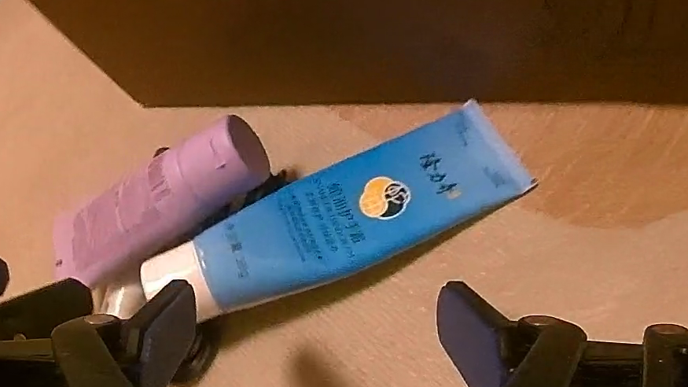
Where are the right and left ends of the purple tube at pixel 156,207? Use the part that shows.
261,142 and 53,272
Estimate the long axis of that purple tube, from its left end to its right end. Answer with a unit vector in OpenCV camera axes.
(0.82, -0.43, -0.38)
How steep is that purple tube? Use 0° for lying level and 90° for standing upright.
11°
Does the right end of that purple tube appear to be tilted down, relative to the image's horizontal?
No
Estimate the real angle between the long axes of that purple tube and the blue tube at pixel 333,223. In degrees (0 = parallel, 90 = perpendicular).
33°
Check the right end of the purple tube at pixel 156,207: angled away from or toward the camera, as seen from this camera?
Toward
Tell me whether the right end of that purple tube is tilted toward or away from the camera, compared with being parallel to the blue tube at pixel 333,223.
Toward
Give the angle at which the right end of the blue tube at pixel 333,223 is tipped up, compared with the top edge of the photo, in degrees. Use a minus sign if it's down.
22
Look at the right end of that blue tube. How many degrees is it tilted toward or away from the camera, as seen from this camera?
9° away
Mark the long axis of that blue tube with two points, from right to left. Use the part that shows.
520,145 and 144,296
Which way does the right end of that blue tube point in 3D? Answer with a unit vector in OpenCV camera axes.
(0.92, -0.36, 0.17)
